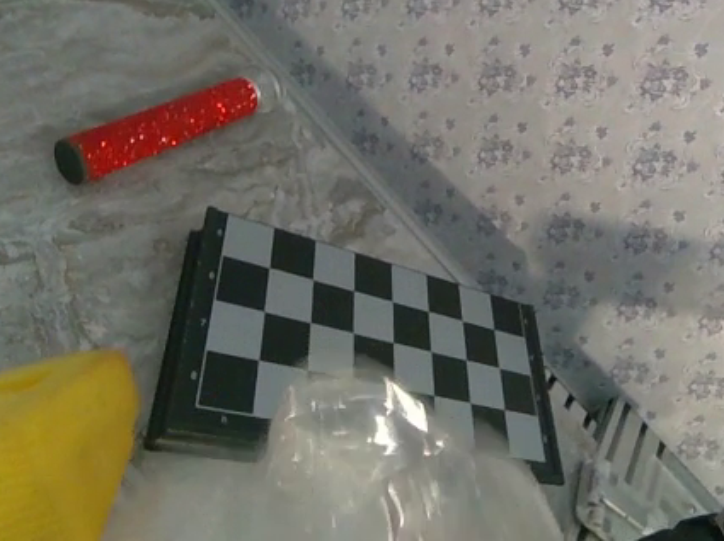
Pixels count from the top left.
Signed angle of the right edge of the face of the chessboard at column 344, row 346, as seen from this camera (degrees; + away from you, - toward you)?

31

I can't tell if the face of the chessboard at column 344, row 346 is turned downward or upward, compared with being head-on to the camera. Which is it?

Up.

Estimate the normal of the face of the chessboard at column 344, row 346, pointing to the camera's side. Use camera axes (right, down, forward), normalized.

[0.50, -0.45, -0.74]

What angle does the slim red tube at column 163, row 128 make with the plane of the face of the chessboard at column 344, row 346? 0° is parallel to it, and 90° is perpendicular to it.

0°.

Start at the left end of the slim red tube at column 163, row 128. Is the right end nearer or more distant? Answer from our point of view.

More distant.

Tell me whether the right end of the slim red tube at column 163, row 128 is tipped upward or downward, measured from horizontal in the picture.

Up.

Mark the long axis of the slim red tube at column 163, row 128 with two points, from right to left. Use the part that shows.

column 258, row 91 and column 58, row 168

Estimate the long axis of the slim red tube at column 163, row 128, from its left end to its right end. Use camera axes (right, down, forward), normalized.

[0.57, -0.48, 0.67]

